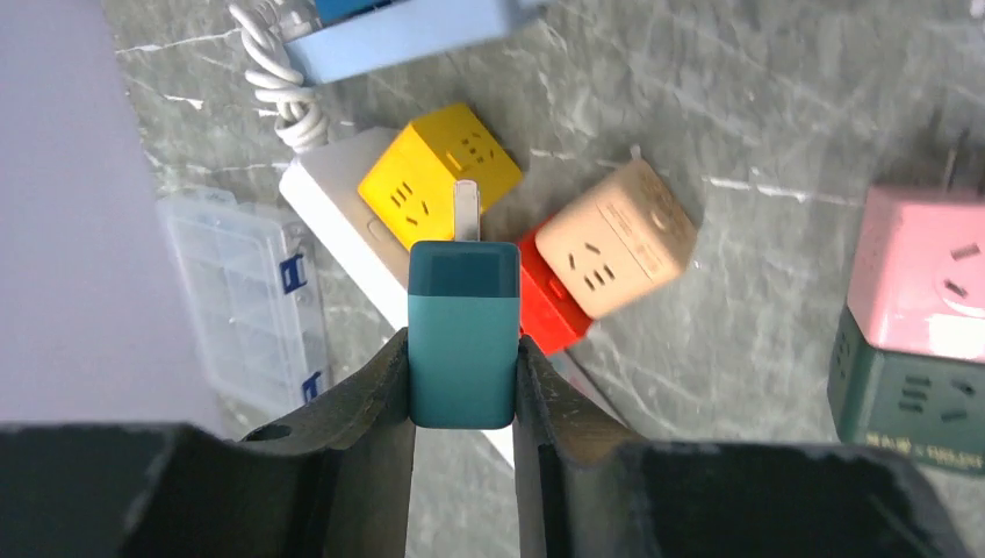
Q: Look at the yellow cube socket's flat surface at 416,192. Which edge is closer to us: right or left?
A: Right.
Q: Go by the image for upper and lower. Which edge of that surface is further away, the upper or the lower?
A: Lower.
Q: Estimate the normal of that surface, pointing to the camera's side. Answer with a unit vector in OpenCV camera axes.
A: [-0.45, 0.43, -0.78]
